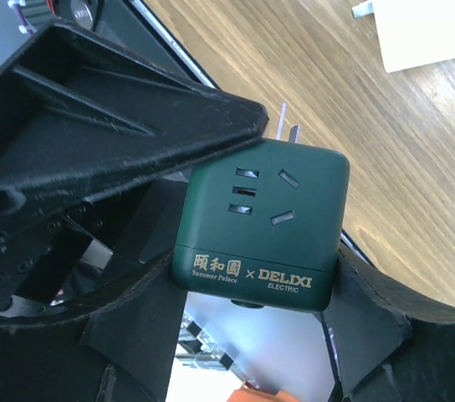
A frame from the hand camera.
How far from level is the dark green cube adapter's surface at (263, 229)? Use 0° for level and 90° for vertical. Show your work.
Normal (right, down, forward): x=-0.10, y=-0.14, z=-0.98
Up: x=-0.58, y=0.57, z=-0.58
Result: 57°

